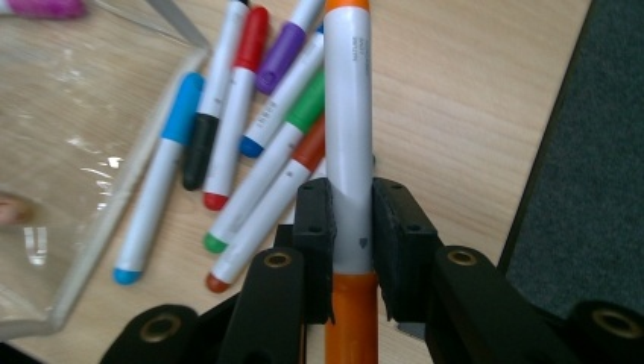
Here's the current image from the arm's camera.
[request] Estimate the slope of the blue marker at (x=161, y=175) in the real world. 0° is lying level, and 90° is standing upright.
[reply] 3°
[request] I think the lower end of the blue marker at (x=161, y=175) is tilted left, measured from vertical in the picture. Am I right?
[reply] yes
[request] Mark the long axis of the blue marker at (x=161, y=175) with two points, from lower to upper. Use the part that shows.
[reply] (x=123, y=284) and (x=196, y=73)
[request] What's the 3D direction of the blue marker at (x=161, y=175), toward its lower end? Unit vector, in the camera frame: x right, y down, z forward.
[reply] [-0.28, 0.95, -0.10]
